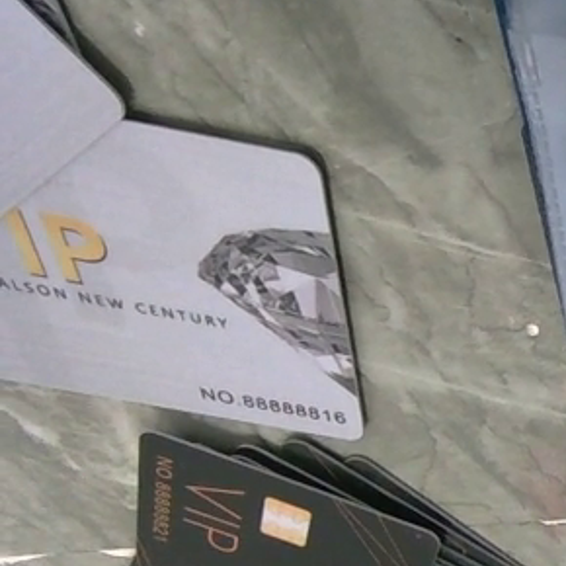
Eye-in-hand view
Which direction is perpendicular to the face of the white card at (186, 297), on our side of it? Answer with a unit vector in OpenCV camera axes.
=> [-0.50, 0.51, -0.70]
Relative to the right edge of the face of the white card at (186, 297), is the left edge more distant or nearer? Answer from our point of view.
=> More distant.
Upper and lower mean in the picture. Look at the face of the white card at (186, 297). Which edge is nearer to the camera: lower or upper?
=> The upper edge.
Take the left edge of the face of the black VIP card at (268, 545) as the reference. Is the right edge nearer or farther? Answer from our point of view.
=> Nearer.
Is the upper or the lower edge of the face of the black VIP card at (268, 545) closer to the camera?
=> The upper edge.
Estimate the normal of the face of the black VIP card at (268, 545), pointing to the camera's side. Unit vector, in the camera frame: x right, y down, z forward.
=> [-0.50, 0.51, -0.70]
